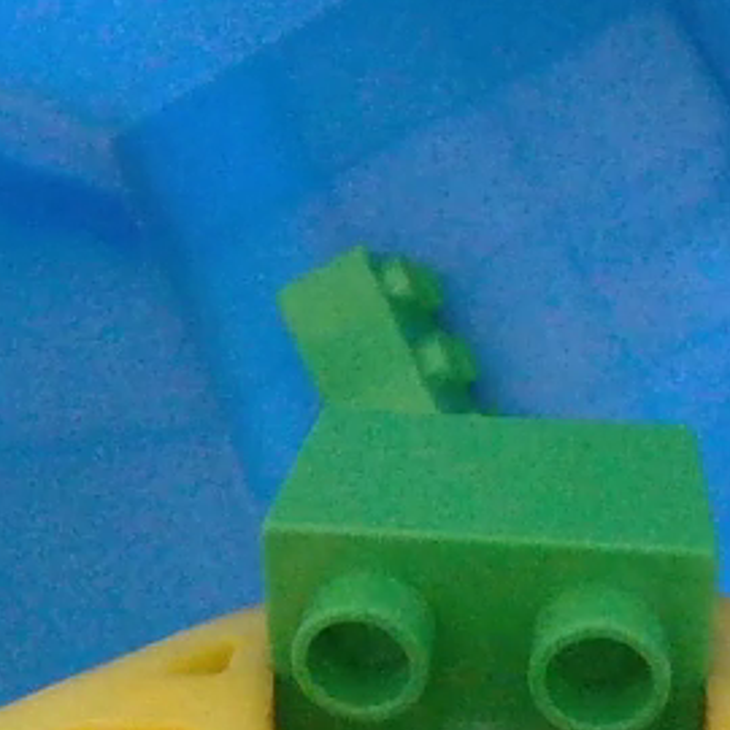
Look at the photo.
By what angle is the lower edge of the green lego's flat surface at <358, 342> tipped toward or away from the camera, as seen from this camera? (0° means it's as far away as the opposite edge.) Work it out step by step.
Normal (right, down, forward): (-0.35, -0.04, -0.94)
Result: Toward by 4 degrees.
